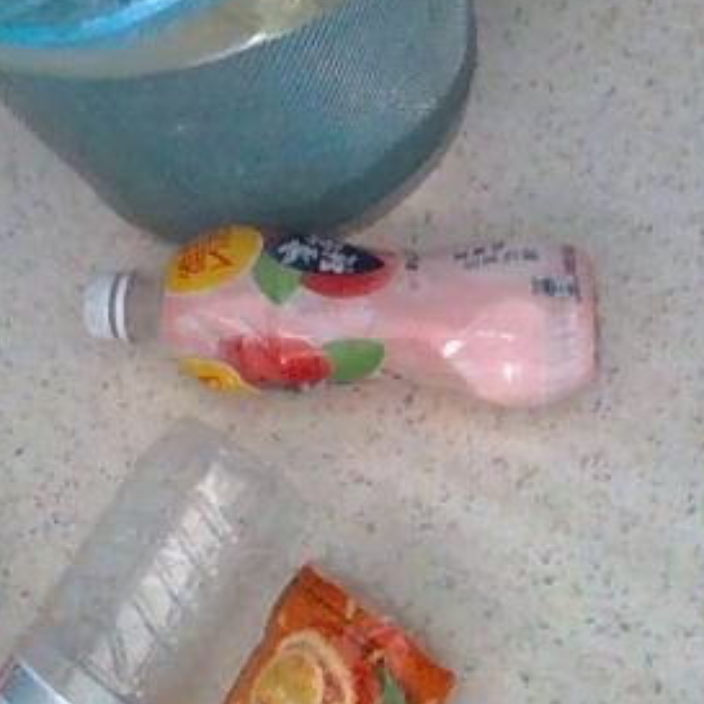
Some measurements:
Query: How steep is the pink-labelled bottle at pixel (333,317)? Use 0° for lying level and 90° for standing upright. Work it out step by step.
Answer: Ends: right (596,330); left (85,303)
Axis, left to right (right, down, forward): (0.99, 0.05, -0.13)
Up: (-0.15, -0.29, -0.94)
Result: 2°.
